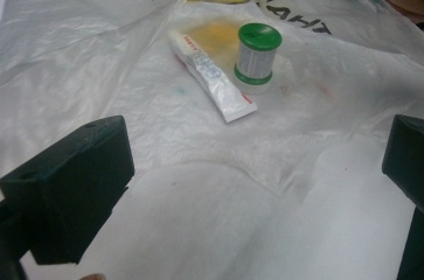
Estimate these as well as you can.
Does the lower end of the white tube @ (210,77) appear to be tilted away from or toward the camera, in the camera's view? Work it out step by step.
Ends: lower (246,119); upper (171,30)
Axis, upper to lower (right, down, forward): x=0.55, y=0.73, z=-0.40
Result: toward

